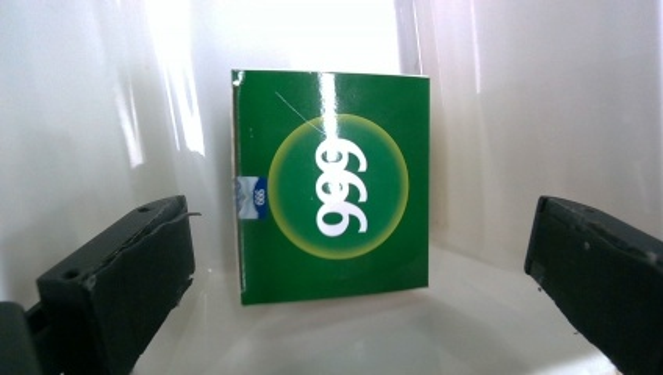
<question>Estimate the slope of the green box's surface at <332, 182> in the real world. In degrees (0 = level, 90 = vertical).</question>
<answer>1 degree</answer>
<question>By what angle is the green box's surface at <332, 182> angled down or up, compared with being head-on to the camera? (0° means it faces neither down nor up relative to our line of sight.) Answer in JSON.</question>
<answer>{"direction": "down", "degrees": 4}</answer>
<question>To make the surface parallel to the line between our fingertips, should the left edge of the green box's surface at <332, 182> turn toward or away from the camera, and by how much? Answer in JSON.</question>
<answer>{"turn": "away", "degrees": 11}</answer>
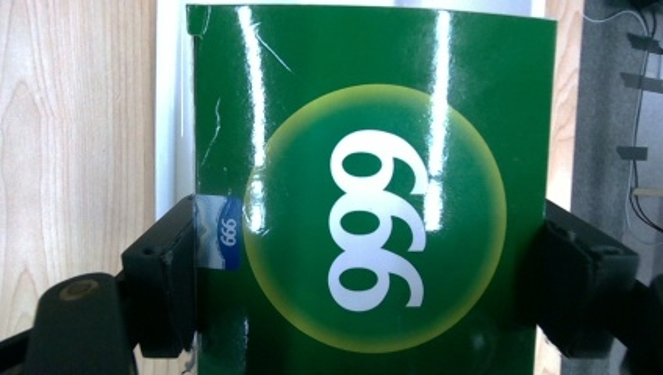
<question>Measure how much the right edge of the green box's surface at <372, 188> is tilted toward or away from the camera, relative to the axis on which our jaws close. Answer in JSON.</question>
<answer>{"direction": "away", "degrees": 1}</answer>
